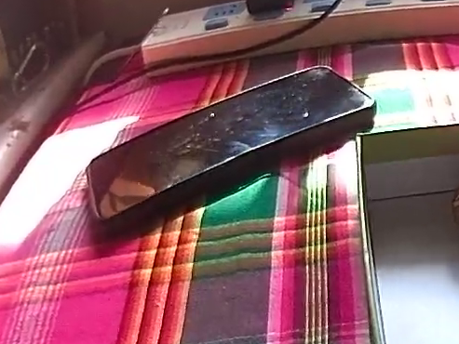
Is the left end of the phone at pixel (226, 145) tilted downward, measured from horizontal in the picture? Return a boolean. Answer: True
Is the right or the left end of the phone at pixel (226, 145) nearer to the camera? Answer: Left.
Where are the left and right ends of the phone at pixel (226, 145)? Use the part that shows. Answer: (89, 215) and (370, 87)
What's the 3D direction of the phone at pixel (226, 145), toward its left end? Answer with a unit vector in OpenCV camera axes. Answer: x=-0.90, y=0.39, z=-0.18
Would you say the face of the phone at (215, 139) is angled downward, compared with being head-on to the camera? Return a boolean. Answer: False
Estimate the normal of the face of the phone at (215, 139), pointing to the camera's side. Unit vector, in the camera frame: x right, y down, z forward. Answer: x=-0.25, y=-0.82, z=-0.52
